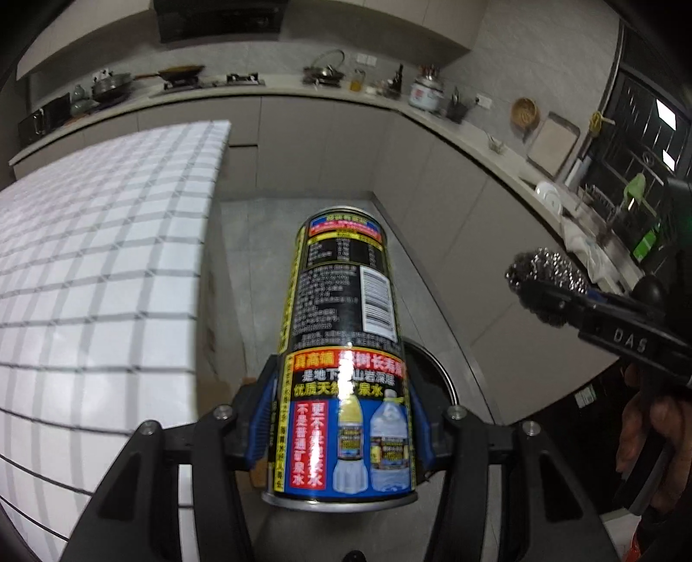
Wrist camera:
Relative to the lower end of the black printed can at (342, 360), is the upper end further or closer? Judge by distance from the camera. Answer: further
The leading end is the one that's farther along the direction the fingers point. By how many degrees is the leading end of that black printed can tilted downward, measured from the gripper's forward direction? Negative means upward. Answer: -39
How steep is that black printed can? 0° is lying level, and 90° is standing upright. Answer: 5°
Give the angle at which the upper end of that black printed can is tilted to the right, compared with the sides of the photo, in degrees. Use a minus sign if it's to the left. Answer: 3
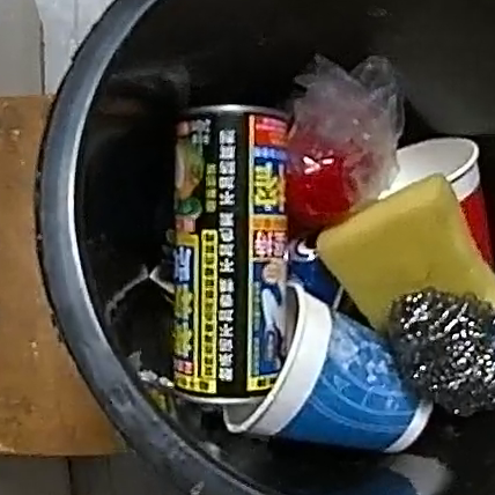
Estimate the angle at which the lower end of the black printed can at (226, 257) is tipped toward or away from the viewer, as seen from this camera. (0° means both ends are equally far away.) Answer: 0°
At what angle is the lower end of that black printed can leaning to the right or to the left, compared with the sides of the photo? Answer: 1° right
